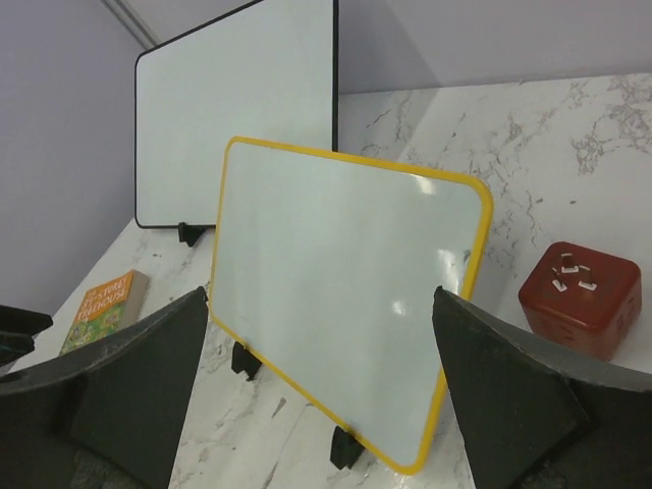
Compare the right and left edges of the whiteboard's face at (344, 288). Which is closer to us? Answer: Right
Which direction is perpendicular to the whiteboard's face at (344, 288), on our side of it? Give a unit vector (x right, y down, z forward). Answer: (-0.71, 0.02, -0.70)
